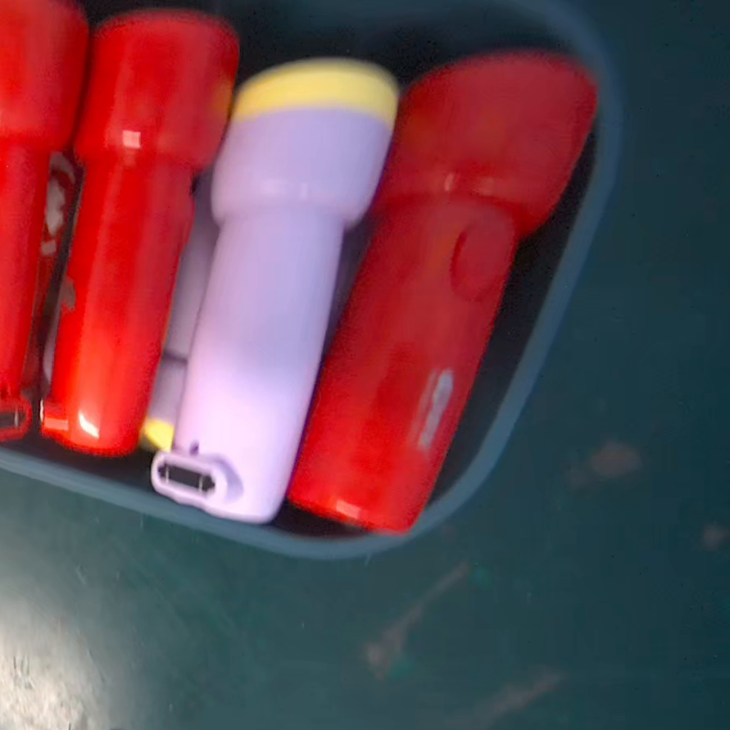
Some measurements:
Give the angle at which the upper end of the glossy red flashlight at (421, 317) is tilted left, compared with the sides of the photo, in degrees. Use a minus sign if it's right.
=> -19
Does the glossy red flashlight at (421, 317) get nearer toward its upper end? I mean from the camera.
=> Nope.
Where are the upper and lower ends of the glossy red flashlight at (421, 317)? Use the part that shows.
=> (514, 52) and (349, 524)
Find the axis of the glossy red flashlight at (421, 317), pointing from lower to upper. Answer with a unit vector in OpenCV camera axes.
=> (0.24, -0.96, 0.16)
